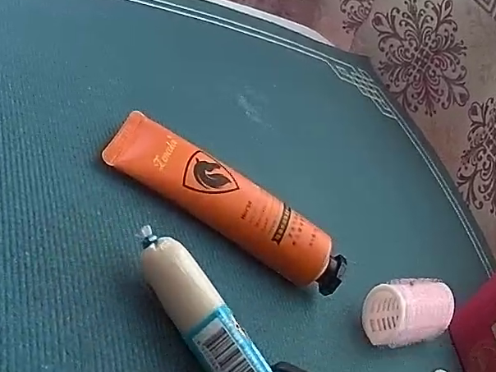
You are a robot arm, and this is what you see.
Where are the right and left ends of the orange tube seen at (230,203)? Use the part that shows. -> (340,282) and (112,132)
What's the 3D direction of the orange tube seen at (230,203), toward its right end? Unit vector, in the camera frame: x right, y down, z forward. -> (0.86, 0.51, 0.10)
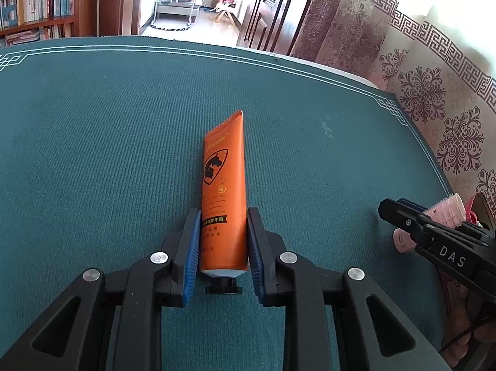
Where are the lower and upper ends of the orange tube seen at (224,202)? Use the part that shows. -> (224,293) and (224,110)
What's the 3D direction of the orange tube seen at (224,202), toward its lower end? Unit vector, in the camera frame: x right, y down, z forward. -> (0.06, 0.88, -0.47)
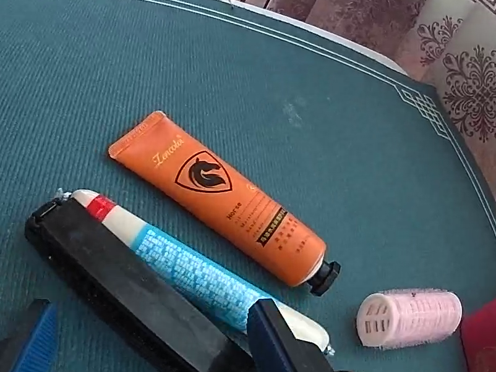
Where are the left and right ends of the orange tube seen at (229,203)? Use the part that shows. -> (124,126) and (331,283)
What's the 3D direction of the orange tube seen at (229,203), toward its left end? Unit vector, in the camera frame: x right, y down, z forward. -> (-0.80, -0.59, 0.09)
